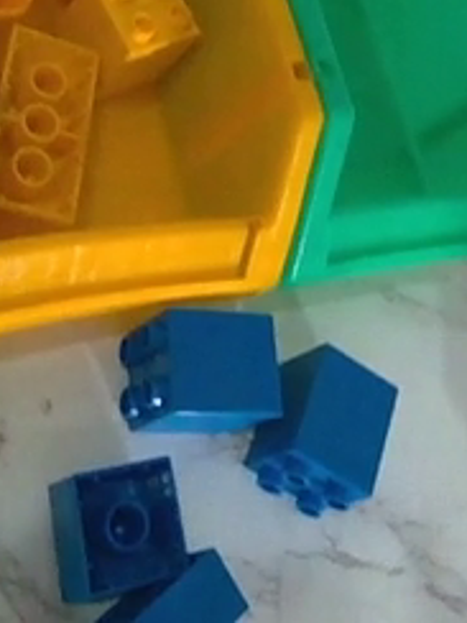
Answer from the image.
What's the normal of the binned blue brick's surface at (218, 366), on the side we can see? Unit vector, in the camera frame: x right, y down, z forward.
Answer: [0.48, -0.24, -0.85]
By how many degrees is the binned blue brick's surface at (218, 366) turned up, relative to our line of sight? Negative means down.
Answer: 13
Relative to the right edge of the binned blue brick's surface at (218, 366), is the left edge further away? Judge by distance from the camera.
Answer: no
